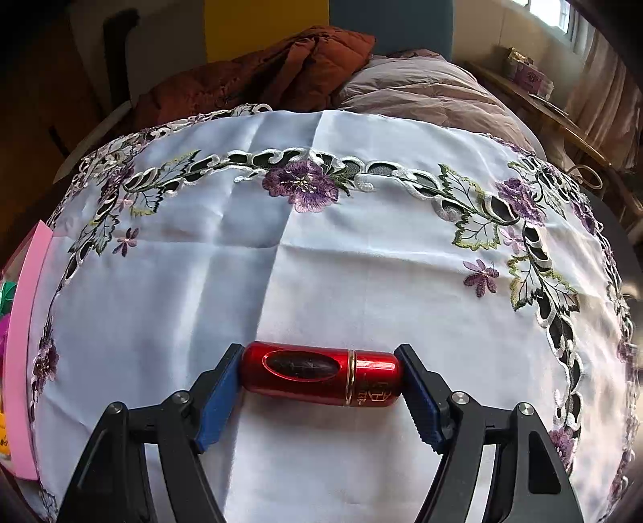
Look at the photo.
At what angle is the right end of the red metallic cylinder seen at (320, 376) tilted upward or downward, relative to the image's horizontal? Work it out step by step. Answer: Ends: right (401, 383); left (240, 361)
Result: Downward by 8 degrees.
